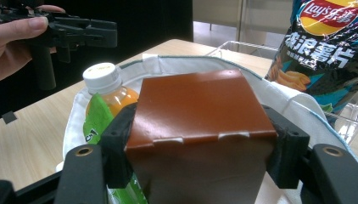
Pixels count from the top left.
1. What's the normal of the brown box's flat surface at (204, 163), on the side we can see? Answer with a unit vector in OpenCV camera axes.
x=0.05, y=0.54, z=-0.84
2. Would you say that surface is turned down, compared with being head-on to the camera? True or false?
True
